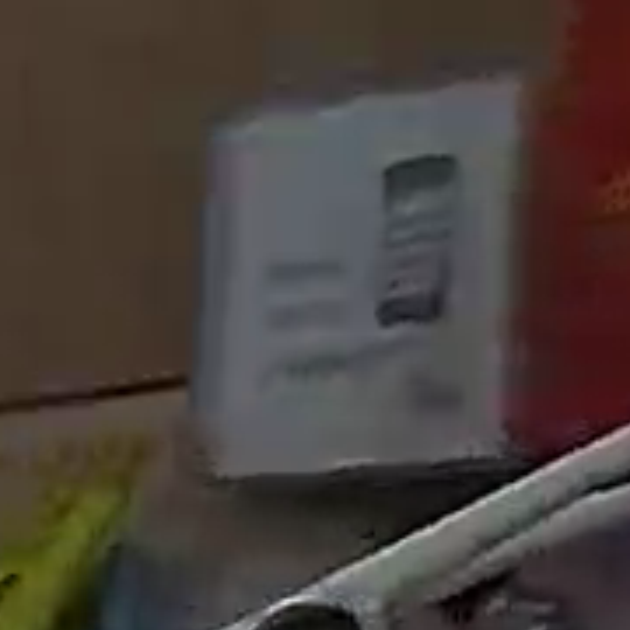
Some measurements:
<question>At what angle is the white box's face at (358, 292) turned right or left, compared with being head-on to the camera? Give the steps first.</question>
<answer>Normal (right, down, forward): [-0.53, -0.06, -0.84]
Result: 31° left.</answer>
